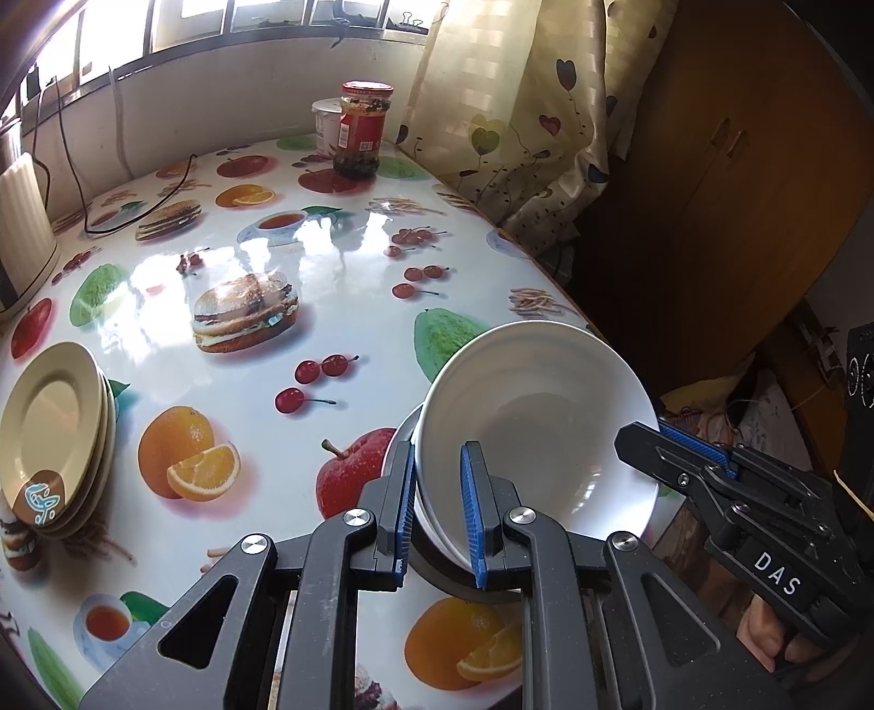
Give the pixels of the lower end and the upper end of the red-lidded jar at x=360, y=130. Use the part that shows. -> x=351, y=179 and x=371, y=82
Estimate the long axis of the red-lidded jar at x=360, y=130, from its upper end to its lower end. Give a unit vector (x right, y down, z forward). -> (-0.27, 0.59, 0.76)
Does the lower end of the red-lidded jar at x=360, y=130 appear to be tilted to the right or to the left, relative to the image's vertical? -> Left.
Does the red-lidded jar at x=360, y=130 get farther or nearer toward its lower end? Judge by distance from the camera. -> Farther.
